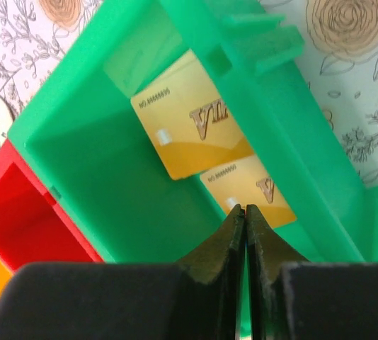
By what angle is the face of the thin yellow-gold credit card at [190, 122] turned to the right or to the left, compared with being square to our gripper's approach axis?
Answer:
left by 19 deg
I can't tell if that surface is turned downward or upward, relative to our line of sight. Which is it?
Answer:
down
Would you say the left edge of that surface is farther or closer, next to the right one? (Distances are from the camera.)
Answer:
farther
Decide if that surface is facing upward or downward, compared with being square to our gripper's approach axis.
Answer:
up
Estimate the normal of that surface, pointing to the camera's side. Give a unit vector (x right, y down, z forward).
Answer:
x=-0.47, y=0.43, z=-0.78
